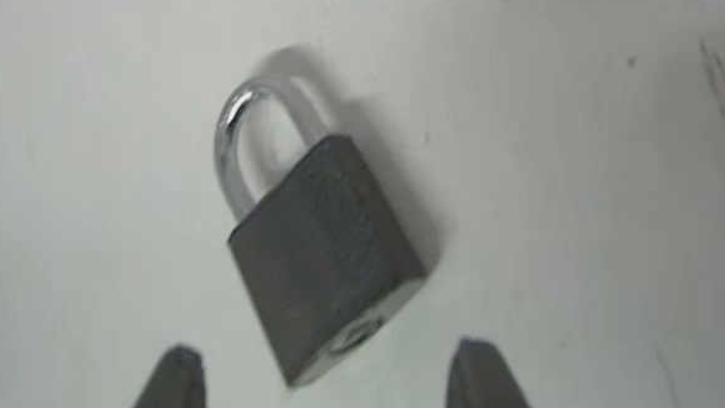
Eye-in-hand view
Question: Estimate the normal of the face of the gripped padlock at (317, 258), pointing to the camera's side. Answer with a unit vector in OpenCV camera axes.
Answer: [-0.67, 0.03, -0.74]

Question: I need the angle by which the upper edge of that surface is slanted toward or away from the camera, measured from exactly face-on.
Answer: 6° toward

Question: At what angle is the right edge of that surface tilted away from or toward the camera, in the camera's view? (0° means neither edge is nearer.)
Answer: 45° toward

